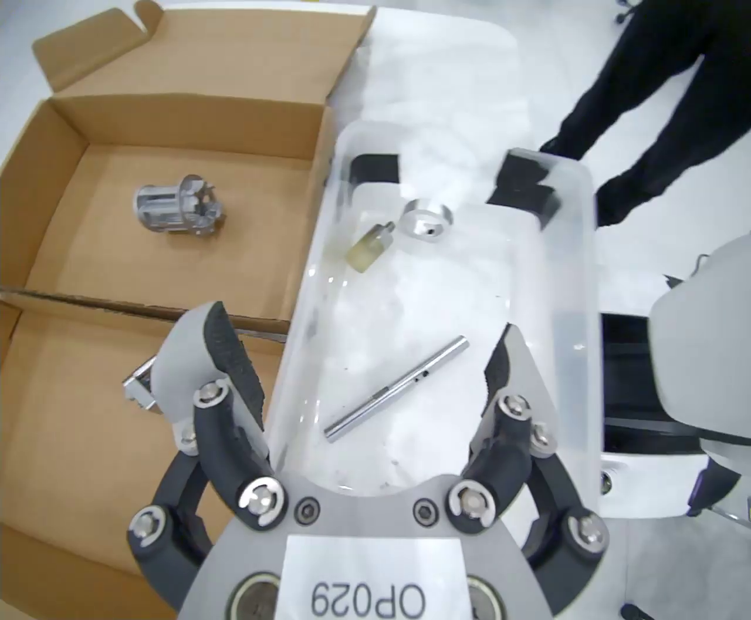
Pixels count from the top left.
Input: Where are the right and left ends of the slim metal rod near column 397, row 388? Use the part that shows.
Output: column 466, row 339 and column 325, row 437
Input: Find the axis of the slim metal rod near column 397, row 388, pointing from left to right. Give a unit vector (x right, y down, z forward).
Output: [0.83, -0.53, 0.21]
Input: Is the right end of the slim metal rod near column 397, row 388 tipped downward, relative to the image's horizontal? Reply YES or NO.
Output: NO
